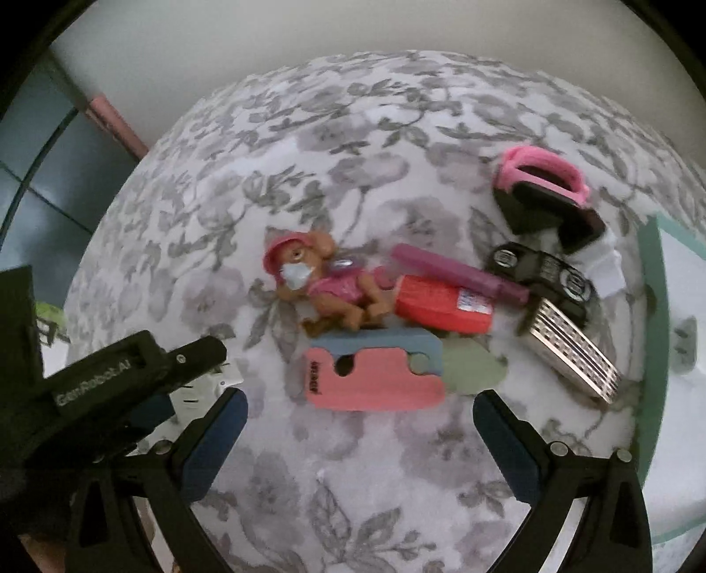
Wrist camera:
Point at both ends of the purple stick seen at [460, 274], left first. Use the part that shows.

[391, 251] and [527, 300]

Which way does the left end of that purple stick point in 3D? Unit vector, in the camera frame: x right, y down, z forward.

[-0.76, -0.32, 0.57]

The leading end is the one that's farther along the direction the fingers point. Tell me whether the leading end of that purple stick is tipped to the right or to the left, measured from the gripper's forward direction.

to the left

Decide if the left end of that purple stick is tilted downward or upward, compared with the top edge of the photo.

upward

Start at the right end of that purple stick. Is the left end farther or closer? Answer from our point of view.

farther

